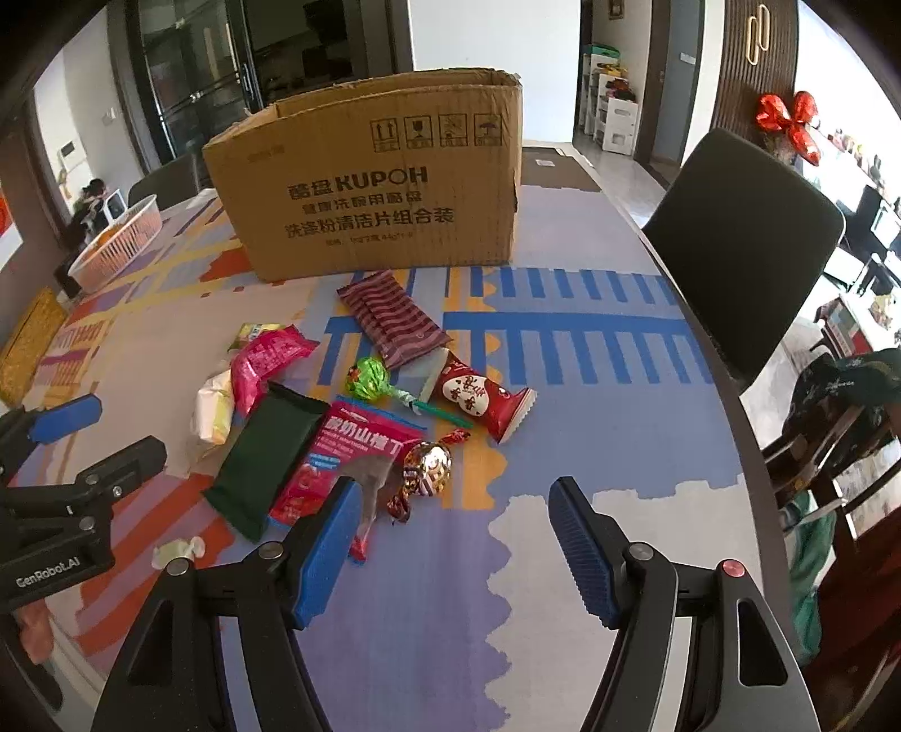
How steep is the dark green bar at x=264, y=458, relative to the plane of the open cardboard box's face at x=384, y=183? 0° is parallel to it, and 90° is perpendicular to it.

71 degrees

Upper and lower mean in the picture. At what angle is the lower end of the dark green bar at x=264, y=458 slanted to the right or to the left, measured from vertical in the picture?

29 degrees to the left

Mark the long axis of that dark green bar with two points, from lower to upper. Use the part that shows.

x=229, y=528 and x=305, y=389

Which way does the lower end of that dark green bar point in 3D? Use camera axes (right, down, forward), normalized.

[-0.36, 0.77, -0.52]

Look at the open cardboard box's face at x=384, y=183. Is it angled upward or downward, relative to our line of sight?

downward

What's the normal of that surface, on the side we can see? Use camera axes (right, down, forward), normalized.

[-0.03, 0.83, -0.56]

